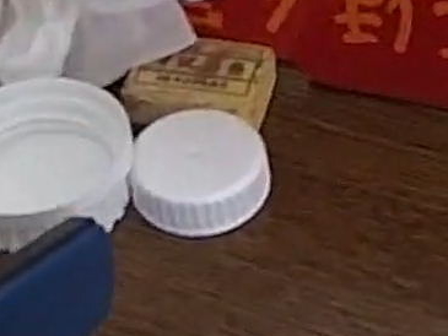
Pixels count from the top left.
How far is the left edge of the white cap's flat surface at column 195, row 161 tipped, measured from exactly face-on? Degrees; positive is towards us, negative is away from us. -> -7
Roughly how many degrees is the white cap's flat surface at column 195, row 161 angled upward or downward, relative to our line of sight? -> 44 degrees upward
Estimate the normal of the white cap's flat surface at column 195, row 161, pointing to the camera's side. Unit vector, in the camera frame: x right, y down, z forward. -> (-0.06, -0.69, -0.72)
